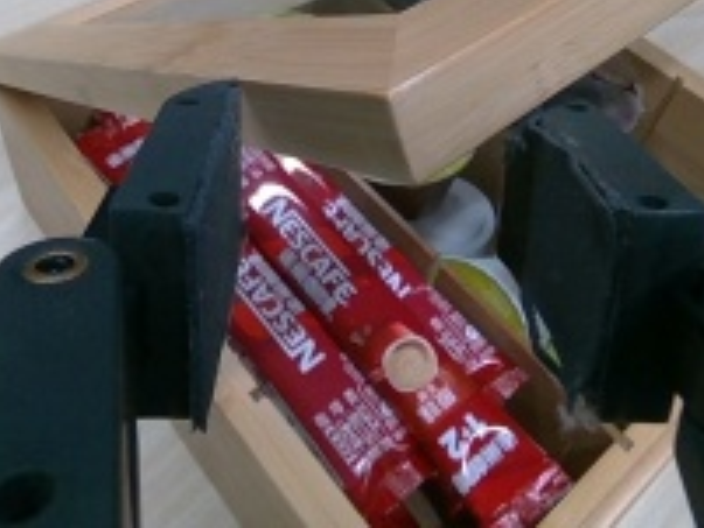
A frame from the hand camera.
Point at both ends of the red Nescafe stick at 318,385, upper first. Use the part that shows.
225,266 and 420,517
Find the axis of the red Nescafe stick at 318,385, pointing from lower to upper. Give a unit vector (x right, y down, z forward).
[-0.64, -0.73, 0.23]
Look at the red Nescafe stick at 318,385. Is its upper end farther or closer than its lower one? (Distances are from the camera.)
farther
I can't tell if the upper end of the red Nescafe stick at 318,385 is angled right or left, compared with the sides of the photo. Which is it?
left
